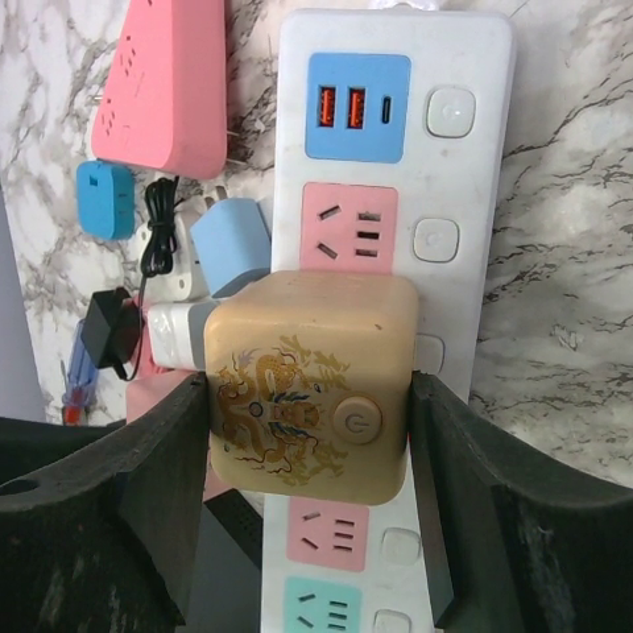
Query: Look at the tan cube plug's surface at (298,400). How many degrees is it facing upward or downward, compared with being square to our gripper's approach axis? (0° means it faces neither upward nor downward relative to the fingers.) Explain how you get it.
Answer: Normal (right, down, forward): (-0.23, 0.23, -0.95)
Fingers: (0.03, -0.76, 0.65)
Result: 36 degrees up
